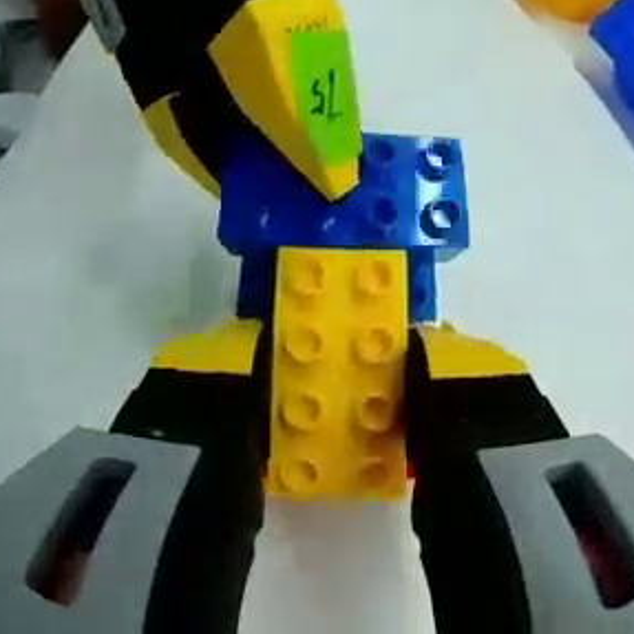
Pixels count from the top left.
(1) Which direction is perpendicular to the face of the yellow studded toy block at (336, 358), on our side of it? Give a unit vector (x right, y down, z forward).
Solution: x=-0.01, y=-0.12, z=-0.99
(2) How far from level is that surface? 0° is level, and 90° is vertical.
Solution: 19°
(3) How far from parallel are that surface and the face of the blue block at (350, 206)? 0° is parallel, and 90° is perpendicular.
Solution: 10°
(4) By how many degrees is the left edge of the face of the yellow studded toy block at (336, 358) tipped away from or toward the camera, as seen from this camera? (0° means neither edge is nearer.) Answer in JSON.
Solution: {"direction": "toward", "degrees": 2}
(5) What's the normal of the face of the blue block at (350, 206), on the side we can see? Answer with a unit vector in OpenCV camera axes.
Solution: x=0.03, y=0.06, z=-1.00
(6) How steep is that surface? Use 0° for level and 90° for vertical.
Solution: 29°
